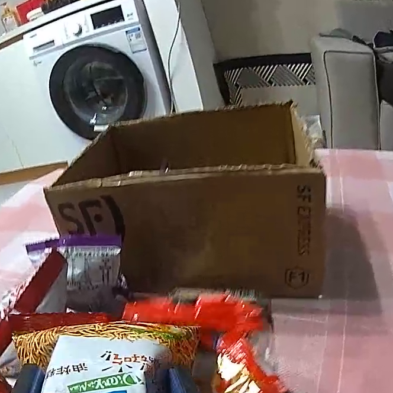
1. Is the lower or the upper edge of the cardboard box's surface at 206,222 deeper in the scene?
lower
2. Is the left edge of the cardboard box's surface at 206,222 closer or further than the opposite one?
further
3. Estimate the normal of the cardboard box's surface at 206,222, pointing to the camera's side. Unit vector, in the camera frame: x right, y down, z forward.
[-0.18, 0.47, -0.86]
